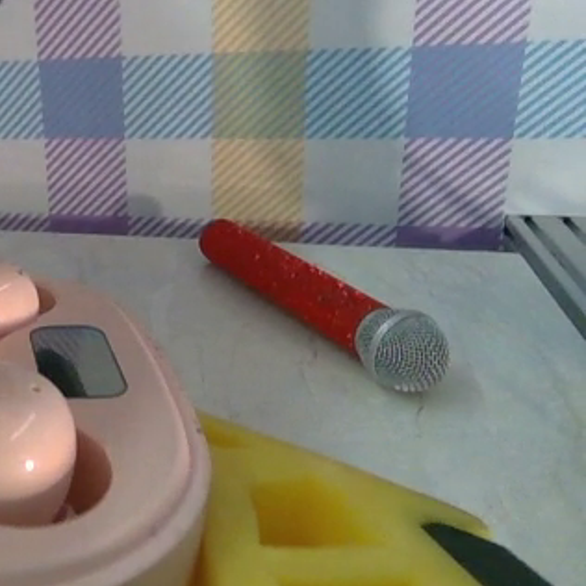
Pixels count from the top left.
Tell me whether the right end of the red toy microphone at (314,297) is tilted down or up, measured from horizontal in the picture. down
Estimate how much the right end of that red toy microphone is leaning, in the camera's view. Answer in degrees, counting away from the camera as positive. -45
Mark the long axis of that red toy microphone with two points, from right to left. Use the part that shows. (442,376) and (202,229)
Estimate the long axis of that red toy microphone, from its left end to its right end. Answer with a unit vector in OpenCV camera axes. [0.59, 0.38, -0.71]
